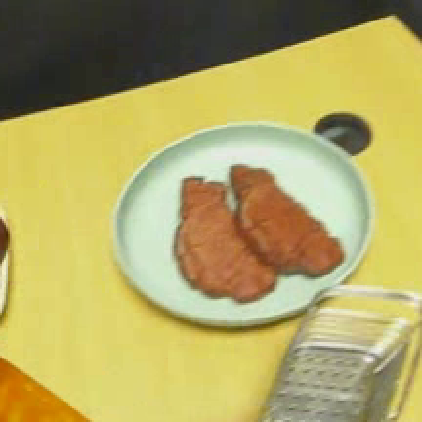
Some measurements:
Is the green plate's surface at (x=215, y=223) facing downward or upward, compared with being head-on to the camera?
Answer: Upward.
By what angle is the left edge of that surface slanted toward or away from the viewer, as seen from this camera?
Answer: Away from the viewer by 7°.
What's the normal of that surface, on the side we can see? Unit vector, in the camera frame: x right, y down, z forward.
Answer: x=-0.11, y=-0.62, z=-0.78
